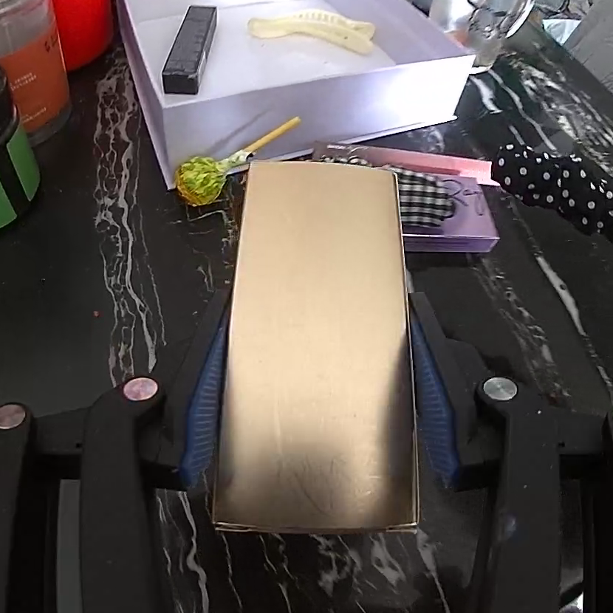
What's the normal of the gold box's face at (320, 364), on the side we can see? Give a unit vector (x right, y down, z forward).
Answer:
x=0.07, y=-0.32, z=-0.94
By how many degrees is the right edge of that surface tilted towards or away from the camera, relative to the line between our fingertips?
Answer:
away from the camera by 4 degrees
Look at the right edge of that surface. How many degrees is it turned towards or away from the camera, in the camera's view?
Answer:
away from the camera by 6 degrees
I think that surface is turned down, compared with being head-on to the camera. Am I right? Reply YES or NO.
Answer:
NO
